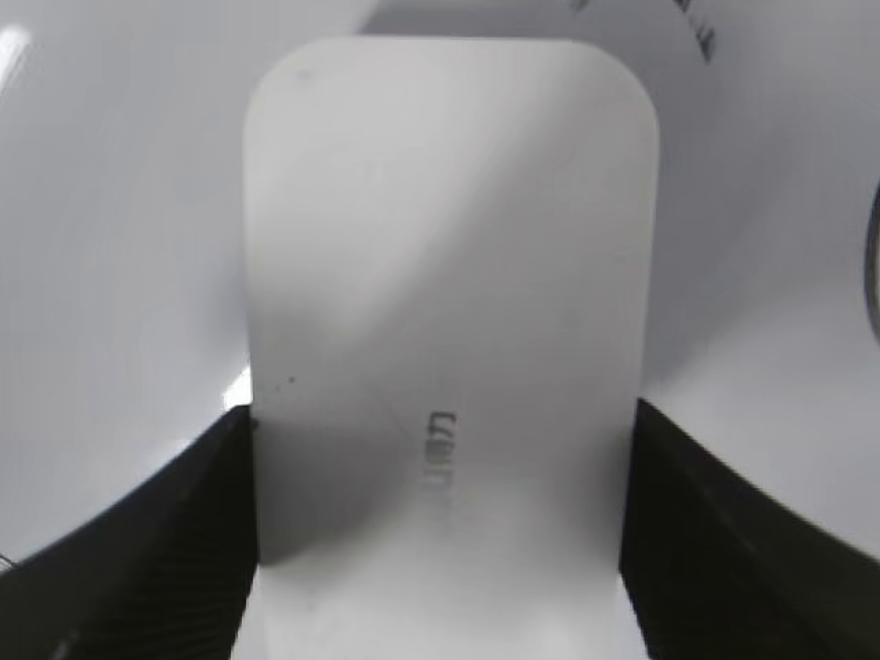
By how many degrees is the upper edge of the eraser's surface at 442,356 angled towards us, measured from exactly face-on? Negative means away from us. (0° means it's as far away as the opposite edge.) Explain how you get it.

Normal (right, down, forward): x=0.01, y=0.21, z=-0.98
Result: 14

